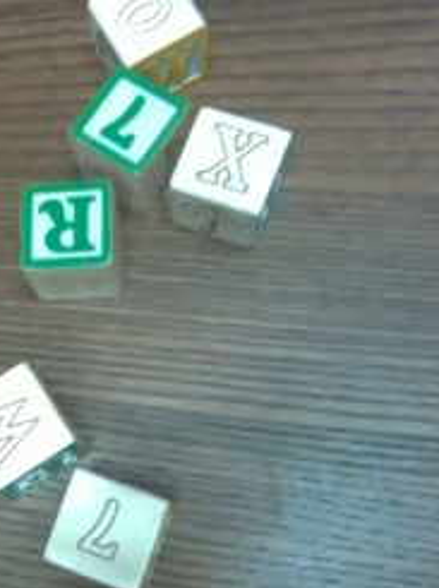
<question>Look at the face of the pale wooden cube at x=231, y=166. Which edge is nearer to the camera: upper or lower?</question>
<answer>The lower edge</answer>
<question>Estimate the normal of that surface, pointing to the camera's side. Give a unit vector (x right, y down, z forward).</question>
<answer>x=0.00, y=-0.30, z=-0.95</answer>
